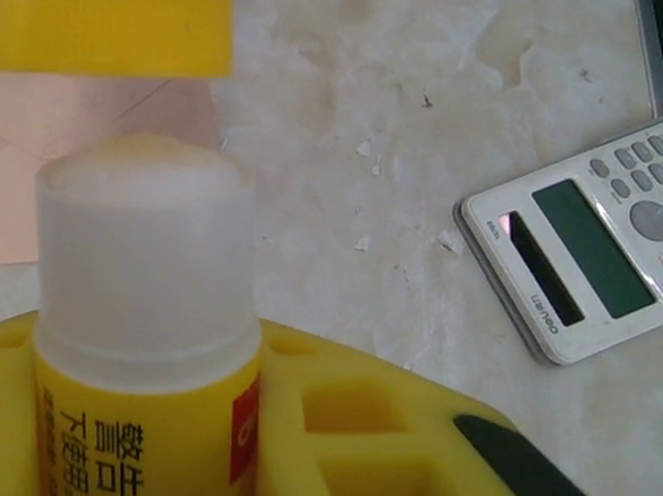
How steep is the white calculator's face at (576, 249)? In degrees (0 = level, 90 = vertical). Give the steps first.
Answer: Normal (right, down, forward): [0.23, -0.21, -0.95]
Up: [0.26, -0.21, -0.94]
Result: 2 degrees
